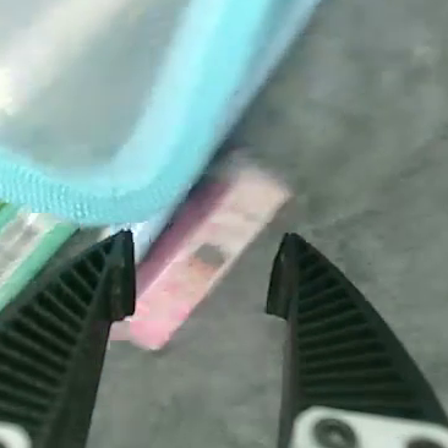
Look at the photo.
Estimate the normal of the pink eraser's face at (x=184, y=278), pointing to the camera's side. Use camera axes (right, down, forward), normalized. (0.17, 0.42, -0.89)
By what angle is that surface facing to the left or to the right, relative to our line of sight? To the right by 7°.
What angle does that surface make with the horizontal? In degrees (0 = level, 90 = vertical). 3°.
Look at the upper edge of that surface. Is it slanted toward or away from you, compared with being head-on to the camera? Toward me.
